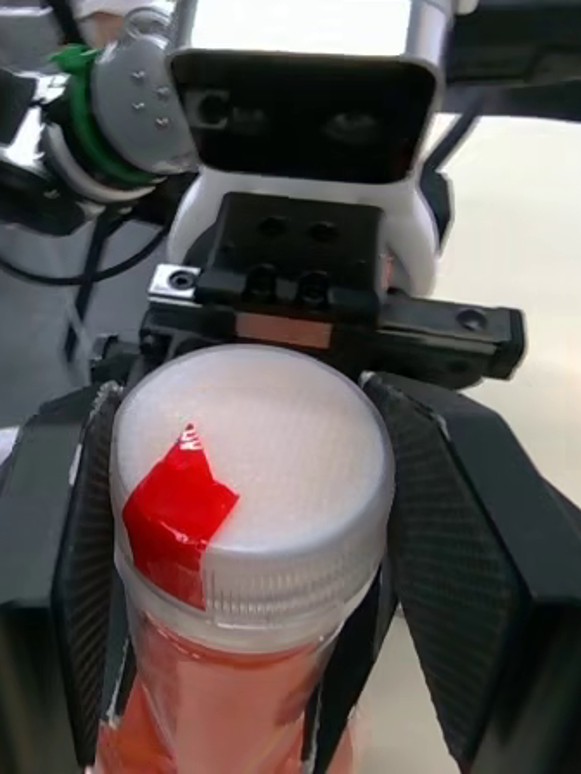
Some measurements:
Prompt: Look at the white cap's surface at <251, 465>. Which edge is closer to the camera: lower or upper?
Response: Lower

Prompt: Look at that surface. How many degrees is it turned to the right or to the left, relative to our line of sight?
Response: Right by 6°

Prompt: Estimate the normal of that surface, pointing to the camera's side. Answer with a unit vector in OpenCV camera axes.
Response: (0.11, -0.75, -0.65)

